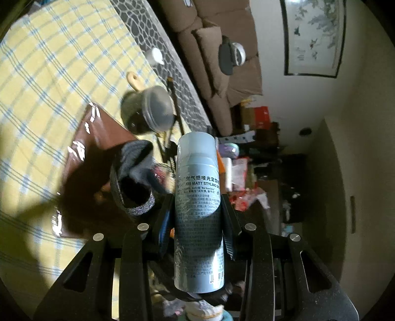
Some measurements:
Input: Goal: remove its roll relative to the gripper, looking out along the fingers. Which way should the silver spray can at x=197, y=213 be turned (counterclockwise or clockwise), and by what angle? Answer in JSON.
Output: {"turn": "clockwise", "degrees": 2}
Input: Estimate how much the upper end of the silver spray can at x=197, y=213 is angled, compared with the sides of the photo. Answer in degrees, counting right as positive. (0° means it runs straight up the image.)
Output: -1
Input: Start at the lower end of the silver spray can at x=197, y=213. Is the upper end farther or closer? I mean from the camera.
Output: Farther
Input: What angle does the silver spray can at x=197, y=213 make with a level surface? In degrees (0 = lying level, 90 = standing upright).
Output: 6 degrees
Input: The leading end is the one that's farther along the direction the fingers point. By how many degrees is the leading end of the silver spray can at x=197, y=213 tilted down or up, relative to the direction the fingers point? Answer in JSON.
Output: {"direction": "up", "degrees": 46}
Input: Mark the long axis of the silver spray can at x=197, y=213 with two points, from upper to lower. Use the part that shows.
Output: x=195, y=131 and x=199, y=293
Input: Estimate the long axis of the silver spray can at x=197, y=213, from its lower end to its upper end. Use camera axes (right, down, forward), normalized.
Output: [-0.03, -0.88, 0.47]
